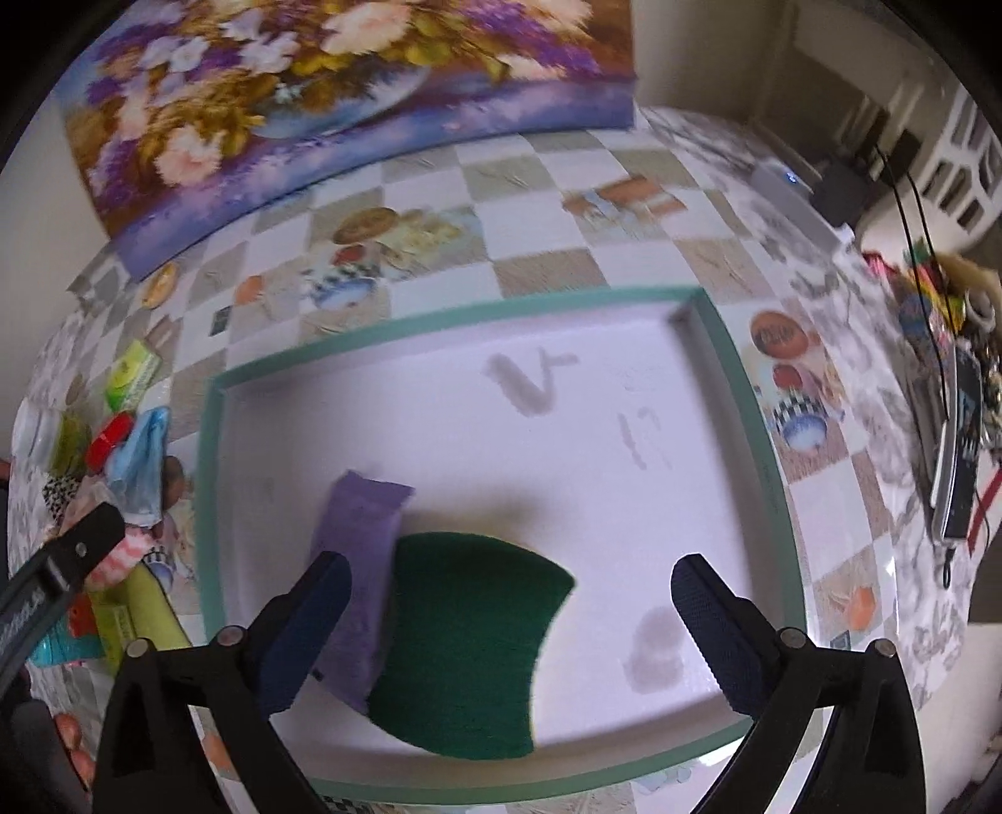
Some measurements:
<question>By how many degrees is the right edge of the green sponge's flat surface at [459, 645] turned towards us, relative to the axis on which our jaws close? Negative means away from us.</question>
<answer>2</answer>
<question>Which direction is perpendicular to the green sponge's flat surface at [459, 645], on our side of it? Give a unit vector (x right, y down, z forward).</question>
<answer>x=-0.05, y=-0.37, z=-0.93</answer>
